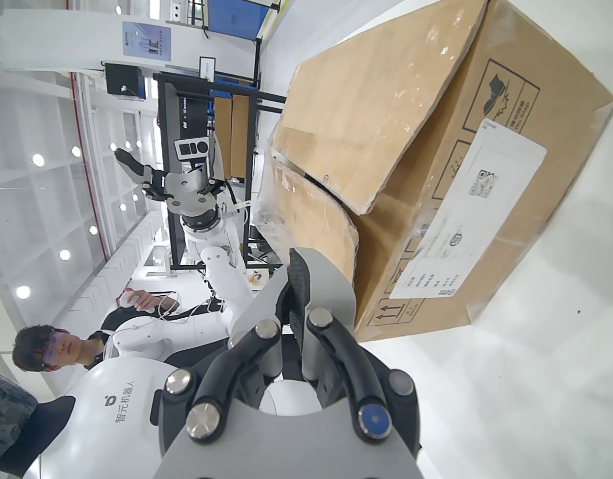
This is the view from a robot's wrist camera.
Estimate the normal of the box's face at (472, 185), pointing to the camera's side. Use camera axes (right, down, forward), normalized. [0.27, 0.52, -0.81]
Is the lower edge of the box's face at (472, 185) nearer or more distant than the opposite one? More distant.
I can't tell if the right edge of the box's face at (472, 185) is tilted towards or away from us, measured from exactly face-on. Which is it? Away from us.
